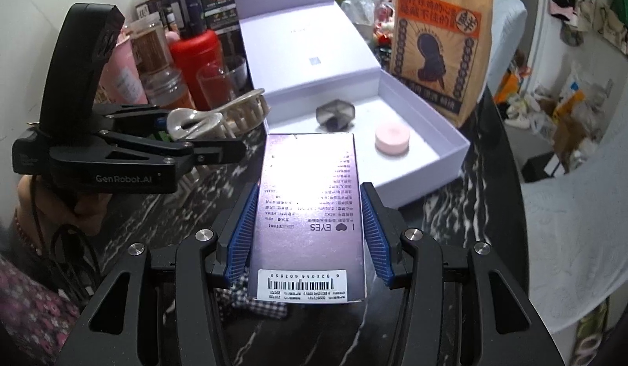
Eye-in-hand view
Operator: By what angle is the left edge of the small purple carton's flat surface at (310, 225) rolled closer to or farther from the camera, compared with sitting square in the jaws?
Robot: Farther by 1°
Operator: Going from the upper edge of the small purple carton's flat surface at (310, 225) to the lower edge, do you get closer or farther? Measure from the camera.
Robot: Closer
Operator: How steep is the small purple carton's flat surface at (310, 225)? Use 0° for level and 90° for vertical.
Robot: 13°
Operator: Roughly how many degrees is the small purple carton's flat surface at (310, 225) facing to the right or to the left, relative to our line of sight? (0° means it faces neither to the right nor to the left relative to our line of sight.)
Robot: Left by 1°
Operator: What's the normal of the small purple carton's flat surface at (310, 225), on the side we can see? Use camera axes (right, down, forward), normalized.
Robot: [0.00, -0.44, -0.90]
